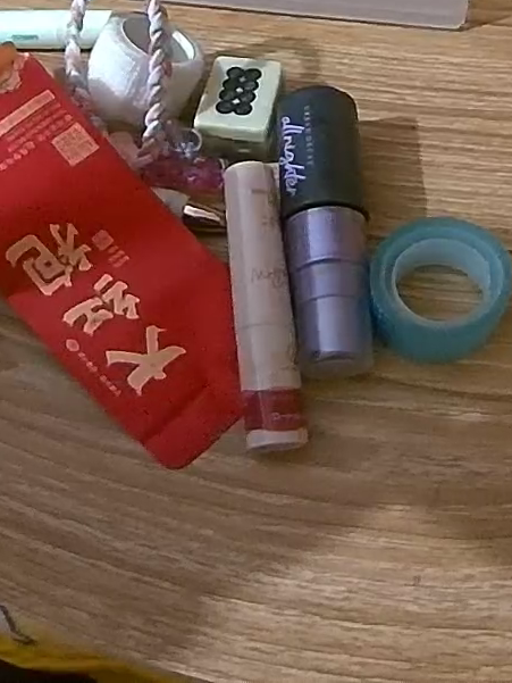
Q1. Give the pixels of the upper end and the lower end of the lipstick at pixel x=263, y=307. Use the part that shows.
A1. x=250, y=161 and x=276, y=451

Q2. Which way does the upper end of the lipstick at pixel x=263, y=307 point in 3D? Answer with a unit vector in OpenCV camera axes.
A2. x=-0.07, y=-0.96, z=0.29

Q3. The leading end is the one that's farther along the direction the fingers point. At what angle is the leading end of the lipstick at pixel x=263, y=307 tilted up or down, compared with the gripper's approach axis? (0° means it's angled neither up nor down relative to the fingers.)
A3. 28° up

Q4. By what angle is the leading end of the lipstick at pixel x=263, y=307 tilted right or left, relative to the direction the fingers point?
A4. 6° left

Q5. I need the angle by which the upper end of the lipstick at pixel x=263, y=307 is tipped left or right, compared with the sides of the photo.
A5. 5° left

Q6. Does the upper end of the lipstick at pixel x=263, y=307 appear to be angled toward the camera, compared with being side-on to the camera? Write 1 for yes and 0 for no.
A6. 0

